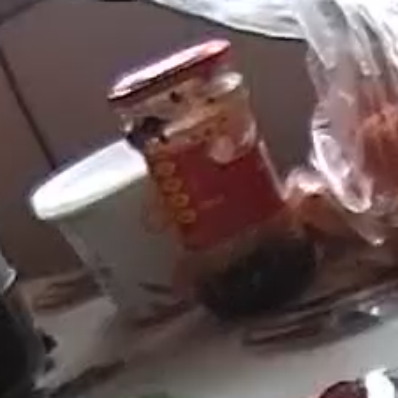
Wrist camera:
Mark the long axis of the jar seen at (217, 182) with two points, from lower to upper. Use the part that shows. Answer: (272, 310) and (164, 55)
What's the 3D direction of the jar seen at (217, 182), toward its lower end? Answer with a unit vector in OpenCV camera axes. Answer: x=0.40, y=0.89, z=0.23
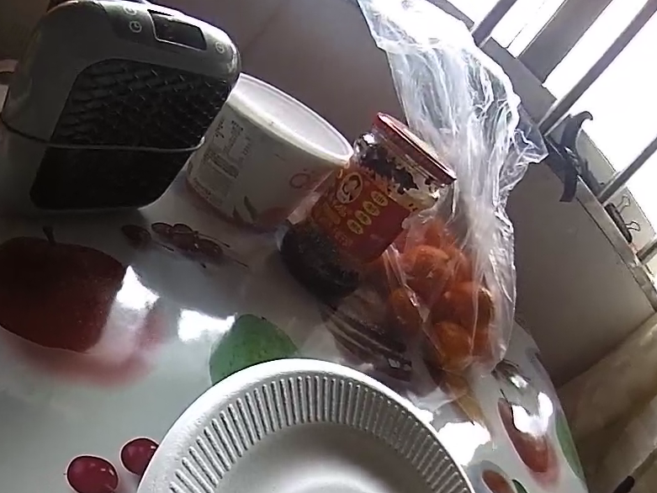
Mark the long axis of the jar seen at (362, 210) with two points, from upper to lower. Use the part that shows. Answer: (421, 139) and (301, 283)
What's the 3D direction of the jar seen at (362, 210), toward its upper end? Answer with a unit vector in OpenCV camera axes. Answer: x=0.59, y=-0.72, z=-0.37
